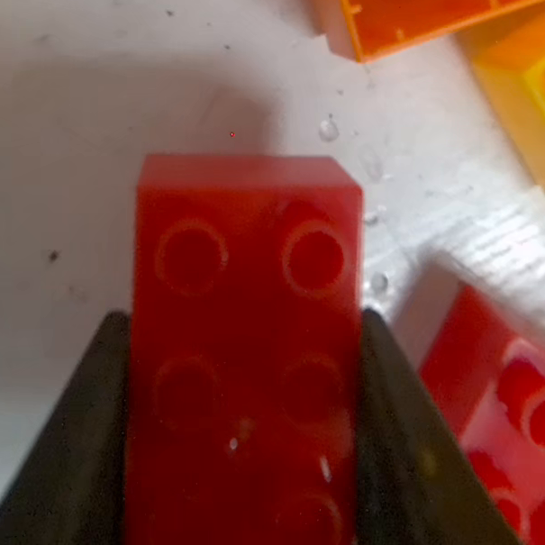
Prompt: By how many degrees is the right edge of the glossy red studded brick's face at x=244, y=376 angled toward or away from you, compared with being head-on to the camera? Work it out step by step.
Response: Normal (right, down, forward): [0.10, 0.35, -0.93]
Result: away from me by 4°

